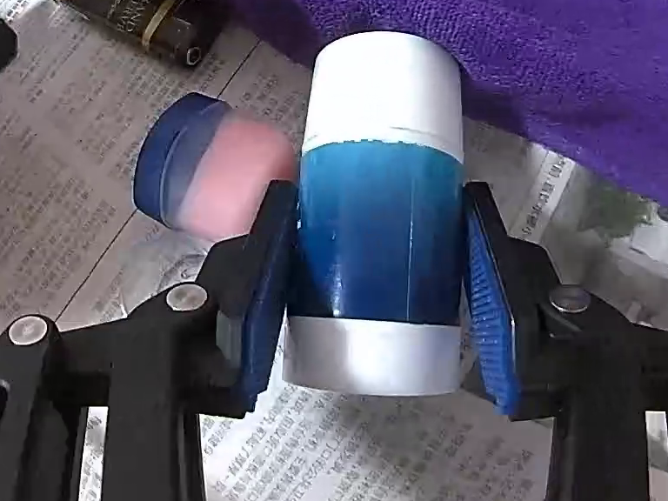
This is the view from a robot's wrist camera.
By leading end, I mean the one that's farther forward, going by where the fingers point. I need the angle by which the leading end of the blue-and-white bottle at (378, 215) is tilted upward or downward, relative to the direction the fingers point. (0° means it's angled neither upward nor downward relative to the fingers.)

up by 47°

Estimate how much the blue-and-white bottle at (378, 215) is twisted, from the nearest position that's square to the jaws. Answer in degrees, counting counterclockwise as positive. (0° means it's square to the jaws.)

-4

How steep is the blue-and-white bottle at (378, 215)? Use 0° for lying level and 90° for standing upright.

3°

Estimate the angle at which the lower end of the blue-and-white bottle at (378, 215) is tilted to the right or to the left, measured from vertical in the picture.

left by 3°

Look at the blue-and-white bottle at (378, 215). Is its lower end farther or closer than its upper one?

closer

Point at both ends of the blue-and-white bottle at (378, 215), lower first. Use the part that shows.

(368, 395) and (389, 33)

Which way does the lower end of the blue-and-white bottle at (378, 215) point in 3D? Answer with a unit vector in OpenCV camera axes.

(-0.08, 0.99, -0.12)

